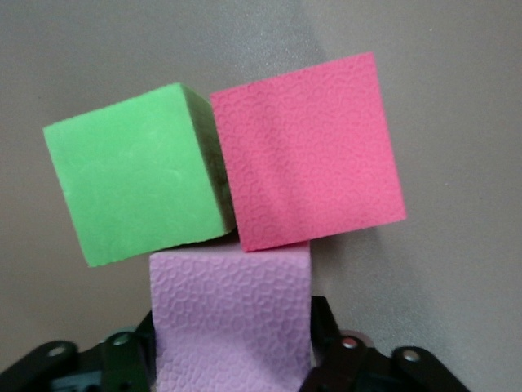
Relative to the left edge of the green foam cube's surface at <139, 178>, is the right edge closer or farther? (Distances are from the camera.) Closer.
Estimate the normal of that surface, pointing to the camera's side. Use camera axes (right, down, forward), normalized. (-0.11, 0.04, -0.99)
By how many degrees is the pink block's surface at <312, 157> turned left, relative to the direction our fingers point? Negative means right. 7
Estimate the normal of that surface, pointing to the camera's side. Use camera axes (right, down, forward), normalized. (-0.14, 0.03, -0.99)
